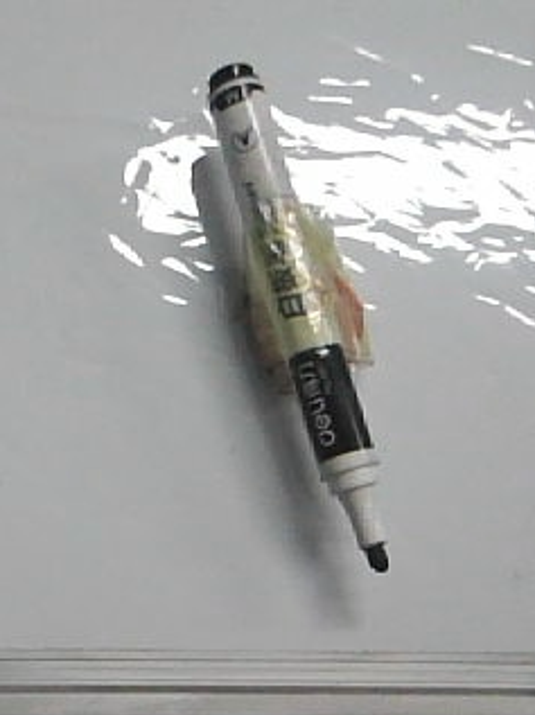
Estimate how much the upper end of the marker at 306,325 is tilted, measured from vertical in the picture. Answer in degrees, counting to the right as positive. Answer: -17
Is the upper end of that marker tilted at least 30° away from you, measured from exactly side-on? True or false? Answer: False.
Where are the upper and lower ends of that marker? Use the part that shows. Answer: 228,65 and 381,572
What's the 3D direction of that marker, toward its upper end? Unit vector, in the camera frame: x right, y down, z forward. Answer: [-0.28, -0.92, 0.26]
